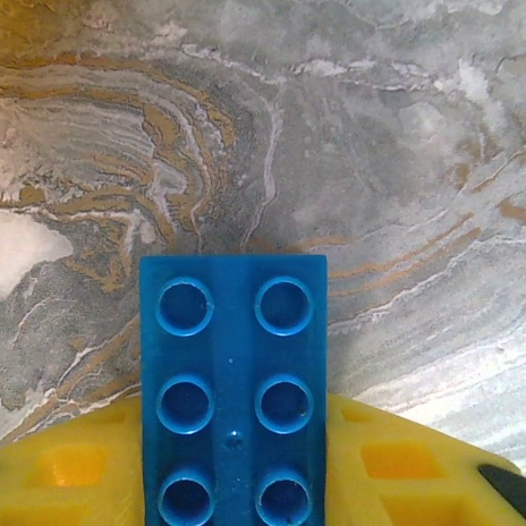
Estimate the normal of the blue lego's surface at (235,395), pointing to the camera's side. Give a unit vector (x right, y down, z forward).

(0.07, 0.03, -1.00)

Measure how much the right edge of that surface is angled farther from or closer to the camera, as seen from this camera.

1° farther

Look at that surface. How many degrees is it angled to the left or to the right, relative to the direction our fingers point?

0°

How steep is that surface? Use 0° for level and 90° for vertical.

1°

